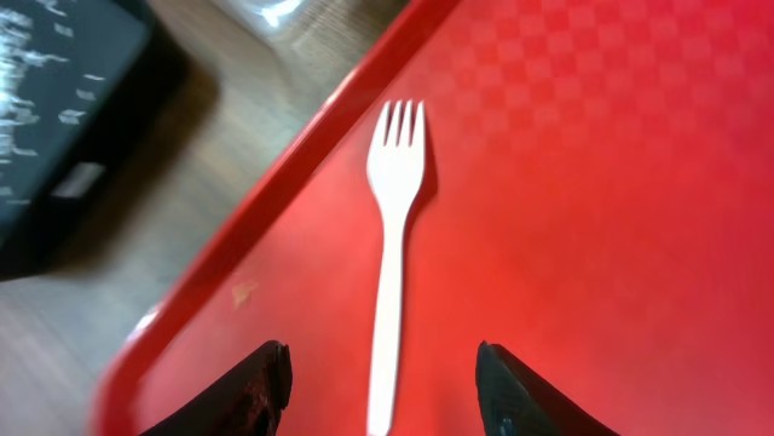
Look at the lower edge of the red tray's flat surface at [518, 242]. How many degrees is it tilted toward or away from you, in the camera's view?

4 degrees toward

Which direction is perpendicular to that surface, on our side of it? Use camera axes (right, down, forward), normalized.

(-0.13, -0.13, -0.98)

